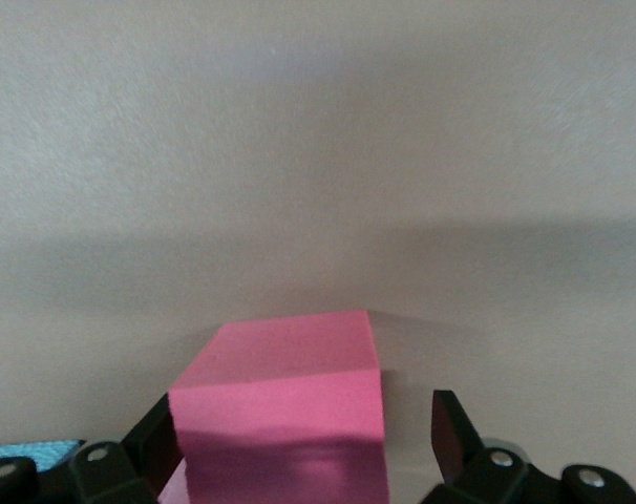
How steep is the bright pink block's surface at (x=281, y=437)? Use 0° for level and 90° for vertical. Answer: 1 degree
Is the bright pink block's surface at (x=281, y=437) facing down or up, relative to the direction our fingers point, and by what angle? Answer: 5 degrees down
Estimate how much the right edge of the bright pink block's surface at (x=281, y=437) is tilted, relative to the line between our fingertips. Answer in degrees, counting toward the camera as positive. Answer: -1
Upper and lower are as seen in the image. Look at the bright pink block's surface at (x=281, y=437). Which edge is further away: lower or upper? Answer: Lower
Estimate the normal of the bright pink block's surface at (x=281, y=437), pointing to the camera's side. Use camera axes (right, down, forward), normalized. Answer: [-0.03, 0.16, -0.99]
